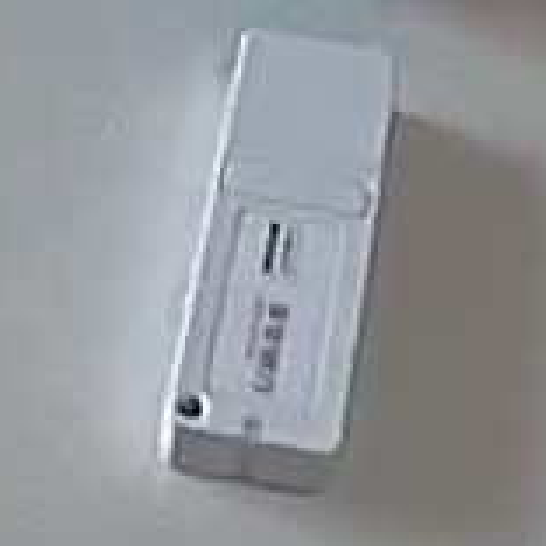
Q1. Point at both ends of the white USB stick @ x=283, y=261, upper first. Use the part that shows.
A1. x=324, y=40 and x=242, y=482

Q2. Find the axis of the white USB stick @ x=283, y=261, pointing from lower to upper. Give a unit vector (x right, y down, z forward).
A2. (0.15, -0.81, 0.56)

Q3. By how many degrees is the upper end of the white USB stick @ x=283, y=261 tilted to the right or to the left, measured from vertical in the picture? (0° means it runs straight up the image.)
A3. 11 deg right.

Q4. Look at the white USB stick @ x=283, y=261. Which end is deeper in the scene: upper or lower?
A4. Upper.

